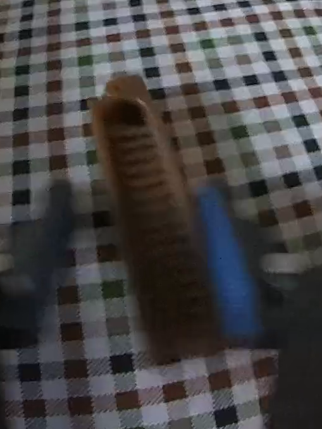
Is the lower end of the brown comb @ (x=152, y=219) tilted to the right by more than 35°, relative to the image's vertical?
No.
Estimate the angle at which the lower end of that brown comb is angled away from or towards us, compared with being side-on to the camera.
17° towards us.
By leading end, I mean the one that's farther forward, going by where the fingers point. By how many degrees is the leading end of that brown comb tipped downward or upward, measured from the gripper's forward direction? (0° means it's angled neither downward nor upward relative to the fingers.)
40° upward.
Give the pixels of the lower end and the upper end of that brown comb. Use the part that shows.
(x=185, y=359) and (x=120, y=76)
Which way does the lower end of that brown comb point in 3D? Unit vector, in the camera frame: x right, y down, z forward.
x=0.23, y=0.94, z=-0.26
